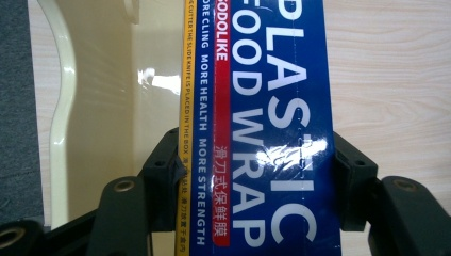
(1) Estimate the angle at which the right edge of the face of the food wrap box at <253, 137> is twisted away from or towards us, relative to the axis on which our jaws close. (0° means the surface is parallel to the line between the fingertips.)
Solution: away by 3 degrees
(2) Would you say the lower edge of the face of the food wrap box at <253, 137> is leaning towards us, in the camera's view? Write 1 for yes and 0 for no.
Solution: 1
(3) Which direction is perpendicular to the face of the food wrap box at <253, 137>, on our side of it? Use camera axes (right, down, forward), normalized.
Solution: x=0.05, y=-0.19, z=-0.98
